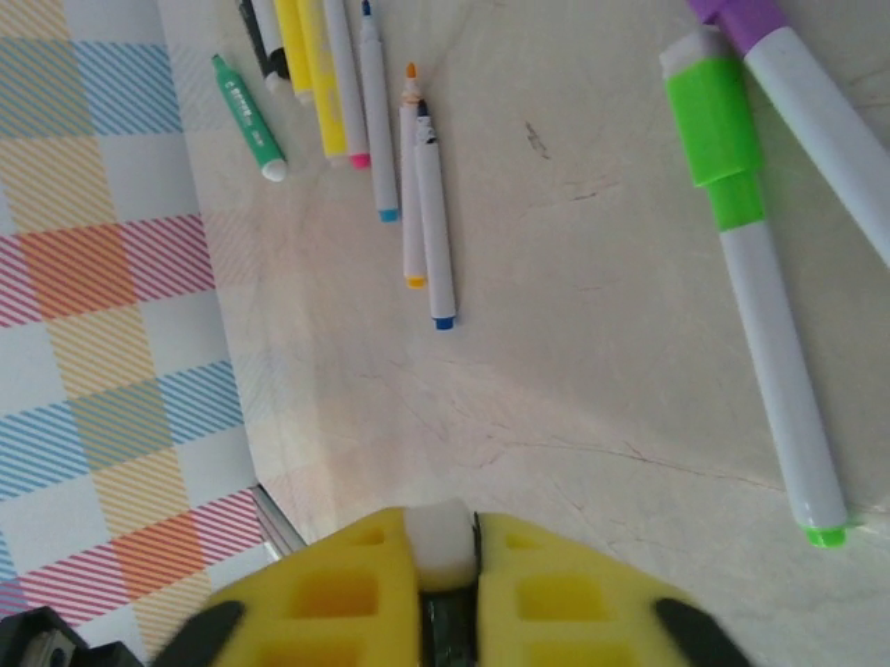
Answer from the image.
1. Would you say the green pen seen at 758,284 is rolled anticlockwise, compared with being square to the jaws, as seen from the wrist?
Yes
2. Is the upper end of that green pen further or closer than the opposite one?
Closer
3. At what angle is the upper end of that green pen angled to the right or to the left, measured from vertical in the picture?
14 deg to the left
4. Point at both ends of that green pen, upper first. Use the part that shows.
694,32 and 822,546
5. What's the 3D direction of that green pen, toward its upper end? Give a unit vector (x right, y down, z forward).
(-0.31, -0.94, -0.13)
